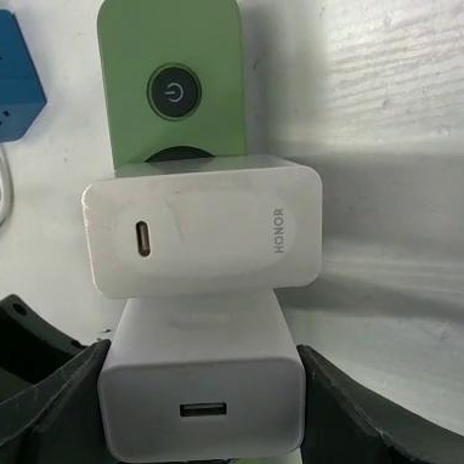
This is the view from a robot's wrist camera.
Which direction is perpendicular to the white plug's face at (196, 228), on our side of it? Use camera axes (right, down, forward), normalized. [0.05, 0.15, -0.99]
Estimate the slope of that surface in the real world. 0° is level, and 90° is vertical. 47°
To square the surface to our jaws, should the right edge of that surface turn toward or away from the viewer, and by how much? turn it 1° toward the viewer
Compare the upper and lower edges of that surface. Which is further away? lower
